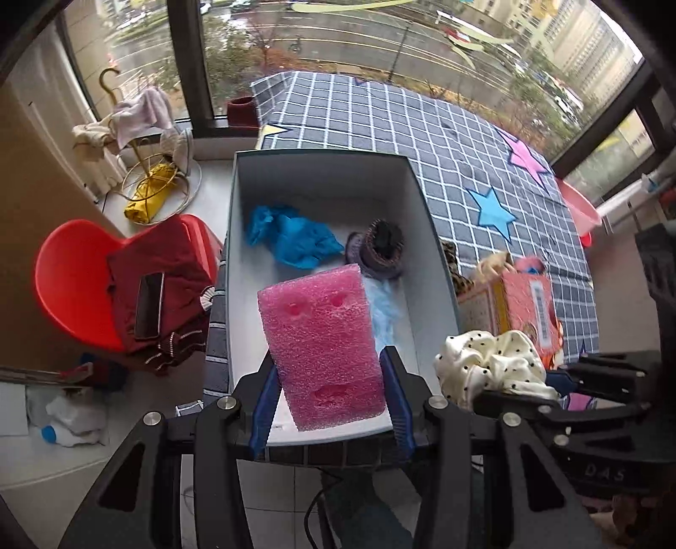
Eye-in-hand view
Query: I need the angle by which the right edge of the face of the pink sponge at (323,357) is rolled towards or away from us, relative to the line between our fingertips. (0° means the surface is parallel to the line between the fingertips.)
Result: Away from us by 3°.
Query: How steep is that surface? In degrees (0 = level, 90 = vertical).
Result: 21°.
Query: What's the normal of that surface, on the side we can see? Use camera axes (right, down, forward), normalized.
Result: [0.10, 0.03, -0.99]
